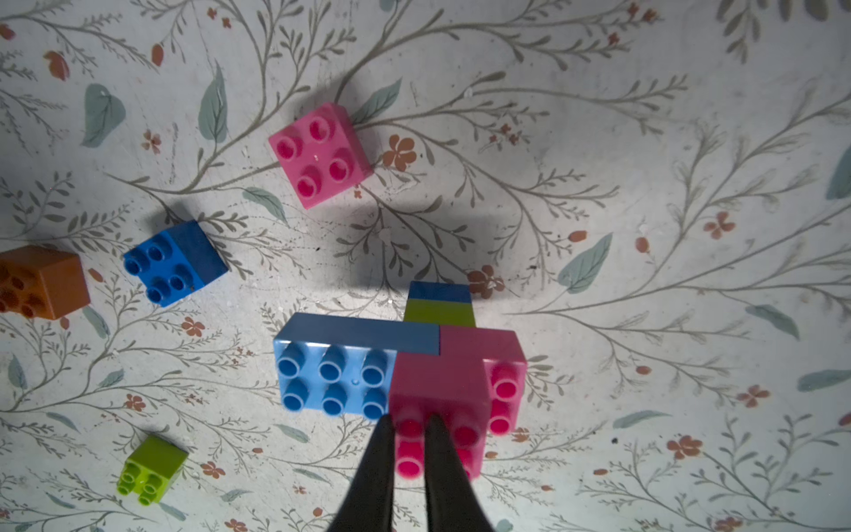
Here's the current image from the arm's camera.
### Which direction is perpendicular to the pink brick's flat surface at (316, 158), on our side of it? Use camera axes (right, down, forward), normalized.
x=-0.03, y=0.37, z=-0.93

